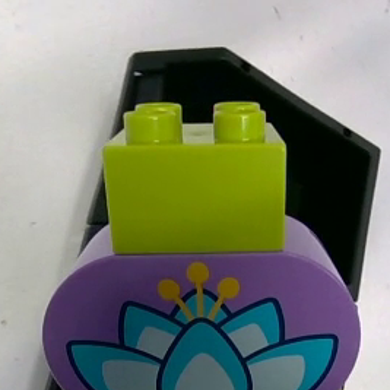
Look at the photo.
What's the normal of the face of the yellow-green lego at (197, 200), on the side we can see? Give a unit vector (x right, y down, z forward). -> (-0.02, 0.18, -0.98)
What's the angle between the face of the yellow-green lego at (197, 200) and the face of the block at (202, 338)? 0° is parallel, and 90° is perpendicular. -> 1°
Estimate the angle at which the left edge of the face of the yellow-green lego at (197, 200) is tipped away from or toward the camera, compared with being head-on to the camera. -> 1° away
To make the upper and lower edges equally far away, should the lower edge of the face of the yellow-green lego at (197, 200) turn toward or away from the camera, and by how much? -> Turn it 11° toward the camera
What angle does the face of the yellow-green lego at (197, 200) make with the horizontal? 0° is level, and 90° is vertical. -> 42°
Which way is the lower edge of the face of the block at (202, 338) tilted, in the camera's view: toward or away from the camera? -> Away
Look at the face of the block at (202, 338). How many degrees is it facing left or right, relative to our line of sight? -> 0°
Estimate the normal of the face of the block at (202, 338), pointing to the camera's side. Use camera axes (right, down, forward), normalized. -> (-0.01, 0.21, -0.98)
